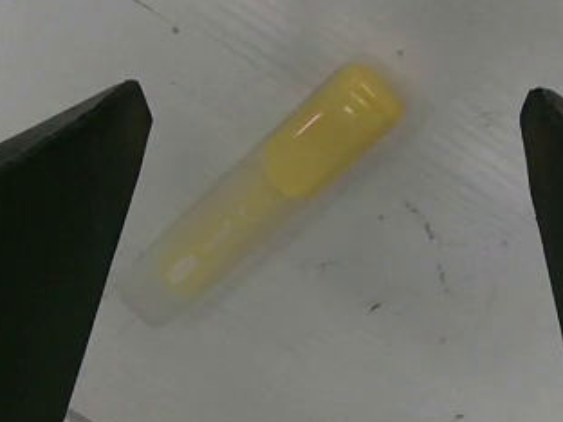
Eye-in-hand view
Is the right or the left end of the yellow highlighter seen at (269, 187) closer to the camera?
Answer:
The right end
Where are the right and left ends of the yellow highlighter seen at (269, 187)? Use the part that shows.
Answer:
(390, 76) and (136, 311)
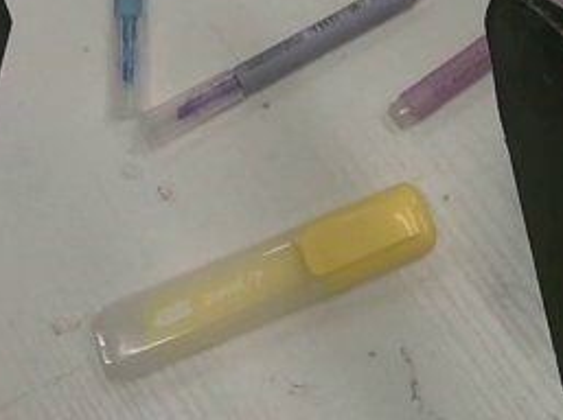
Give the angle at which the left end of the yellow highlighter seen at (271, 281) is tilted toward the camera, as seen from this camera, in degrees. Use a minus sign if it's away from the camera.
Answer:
-8
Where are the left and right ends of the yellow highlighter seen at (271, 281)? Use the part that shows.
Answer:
(99, 354) and (432, 212)
